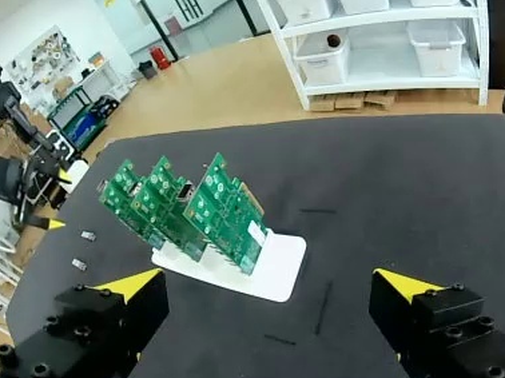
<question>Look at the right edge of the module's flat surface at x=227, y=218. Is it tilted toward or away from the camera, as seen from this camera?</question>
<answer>Away from the camera.</answer>
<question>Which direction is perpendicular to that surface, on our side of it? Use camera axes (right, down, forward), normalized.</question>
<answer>[0.84, 0.05, -0.54]</answer>
